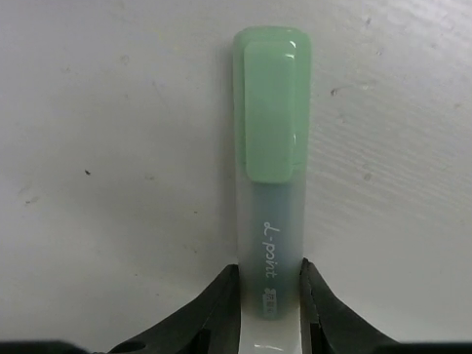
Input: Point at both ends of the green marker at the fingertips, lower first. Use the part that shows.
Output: 266,319 and 271,27
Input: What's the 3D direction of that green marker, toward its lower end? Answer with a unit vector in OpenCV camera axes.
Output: (0.01, 0.95, 0.31)
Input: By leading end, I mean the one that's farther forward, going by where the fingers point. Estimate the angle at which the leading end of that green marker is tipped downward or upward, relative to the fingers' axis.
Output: upward by 64°
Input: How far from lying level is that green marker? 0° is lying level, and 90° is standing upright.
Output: 4°
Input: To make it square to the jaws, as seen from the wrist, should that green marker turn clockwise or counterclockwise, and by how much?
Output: turn it counterclockwise by 3°
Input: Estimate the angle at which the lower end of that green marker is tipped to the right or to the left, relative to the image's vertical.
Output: to the left by 1°
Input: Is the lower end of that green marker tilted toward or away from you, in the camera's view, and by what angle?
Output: away from me by 21°
